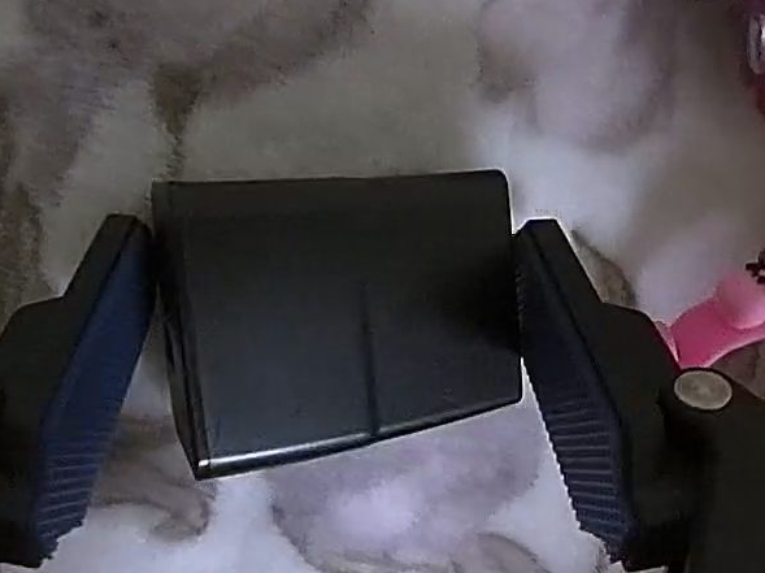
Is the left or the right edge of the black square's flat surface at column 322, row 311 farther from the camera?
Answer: right
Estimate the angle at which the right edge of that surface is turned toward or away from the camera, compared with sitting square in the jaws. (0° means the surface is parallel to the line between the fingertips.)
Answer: 11 deg away
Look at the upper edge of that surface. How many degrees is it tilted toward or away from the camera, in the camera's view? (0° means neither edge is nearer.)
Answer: 6 deg toward
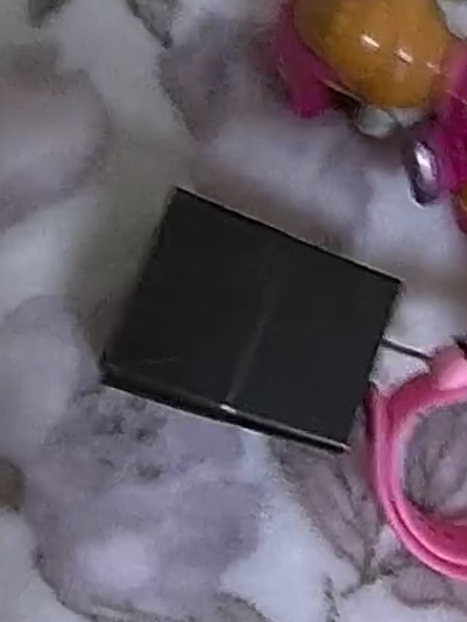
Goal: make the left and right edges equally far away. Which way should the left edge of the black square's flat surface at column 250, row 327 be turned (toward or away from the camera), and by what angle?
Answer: turn it 6 deg away from the camera
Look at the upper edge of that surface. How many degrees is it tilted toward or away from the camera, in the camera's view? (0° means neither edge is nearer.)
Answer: 3 deg away
